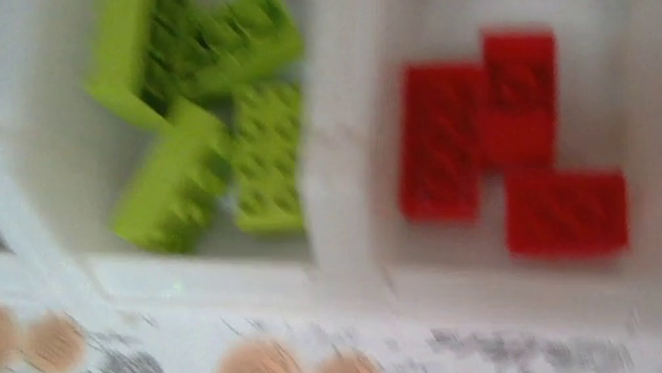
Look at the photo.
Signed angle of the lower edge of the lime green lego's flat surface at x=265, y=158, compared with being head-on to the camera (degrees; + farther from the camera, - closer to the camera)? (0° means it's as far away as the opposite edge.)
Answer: -23
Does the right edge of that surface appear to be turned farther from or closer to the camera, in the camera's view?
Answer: Closer to the camera.
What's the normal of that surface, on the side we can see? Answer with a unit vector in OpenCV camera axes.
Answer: x=-0.20, y=-0.32, z=-0.93
